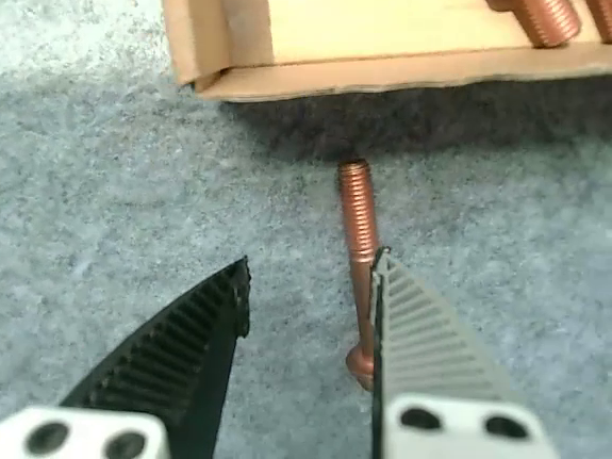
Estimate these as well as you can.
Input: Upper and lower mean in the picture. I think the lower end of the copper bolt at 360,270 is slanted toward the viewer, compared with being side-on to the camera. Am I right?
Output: no
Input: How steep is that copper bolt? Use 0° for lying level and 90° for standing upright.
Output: 1°
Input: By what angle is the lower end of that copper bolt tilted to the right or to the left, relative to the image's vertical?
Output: 1° right
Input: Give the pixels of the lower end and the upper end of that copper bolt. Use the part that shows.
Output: 362,389 and 358,160
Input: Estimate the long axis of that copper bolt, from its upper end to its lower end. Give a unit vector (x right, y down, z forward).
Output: (0.04, 0.95, 0.32)
